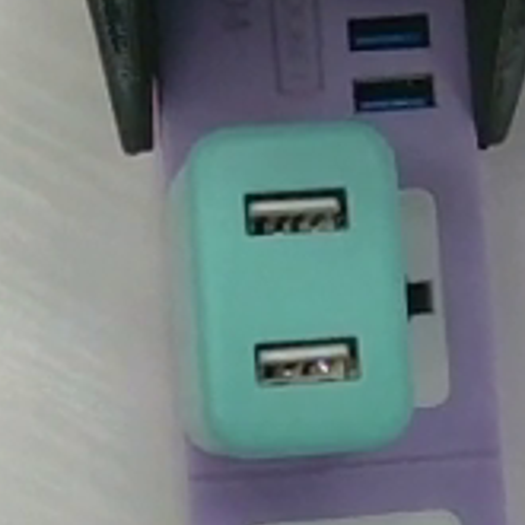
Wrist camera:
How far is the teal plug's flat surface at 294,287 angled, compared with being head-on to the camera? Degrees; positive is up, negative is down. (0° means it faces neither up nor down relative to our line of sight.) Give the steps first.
Normal (right, down, forward): x=0.07, y=-0.11, z=-0.99
Result: 5
